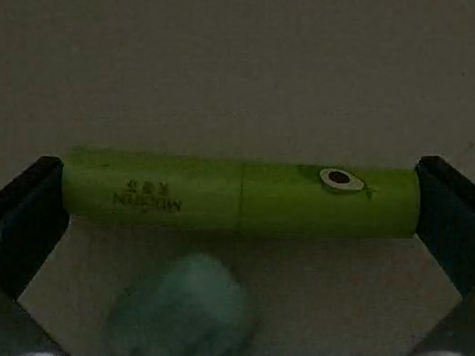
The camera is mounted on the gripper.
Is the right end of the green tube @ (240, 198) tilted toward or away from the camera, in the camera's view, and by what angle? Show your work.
Ends: right (418, 205); left (62, 181)
Axis, left to right (right, down, forward): [1.00, 0.07, 0.01]
Result: 1 degree away
